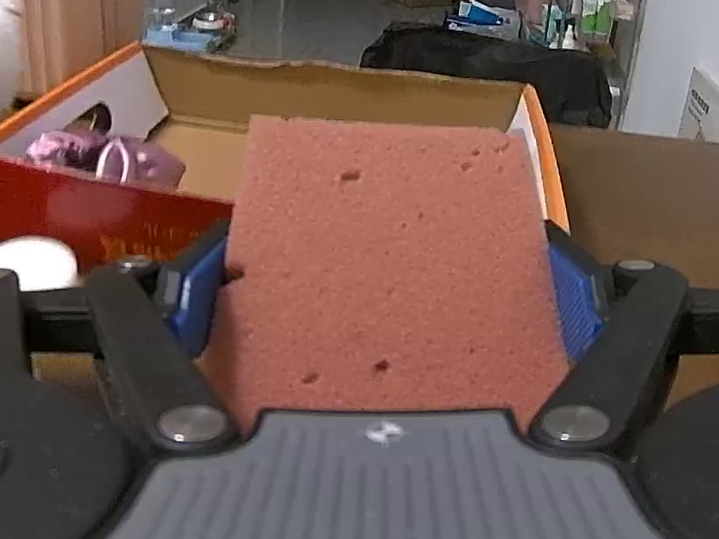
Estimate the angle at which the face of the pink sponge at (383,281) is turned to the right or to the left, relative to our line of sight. Right by 5°.
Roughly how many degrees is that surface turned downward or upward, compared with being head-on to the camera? Up by 29°.
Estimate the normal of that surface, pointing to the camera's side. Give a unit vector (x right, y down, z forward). x=0.05, y=-0.50, z=-0.86
